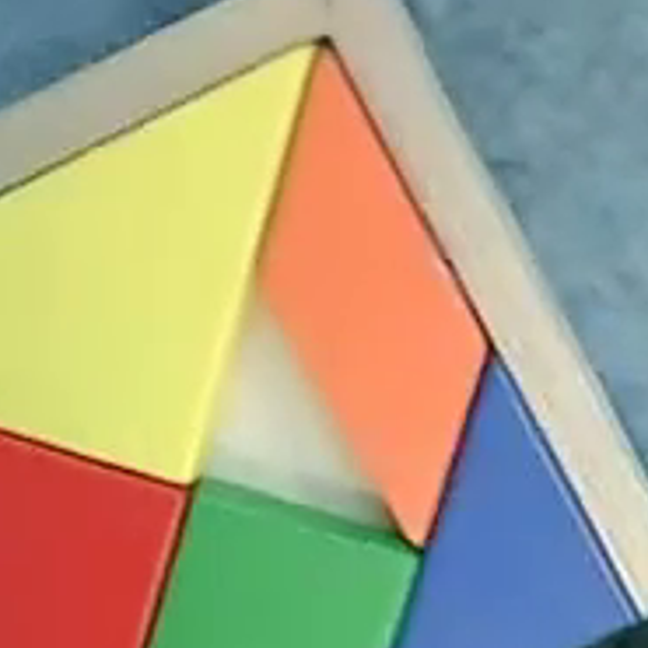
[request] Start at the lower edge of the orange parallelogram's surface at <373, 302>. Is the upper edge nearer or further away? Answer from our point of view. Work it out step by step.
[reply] Normal (right, down, forward): [-0.23, 0.17, -0.96]
Result: nearer
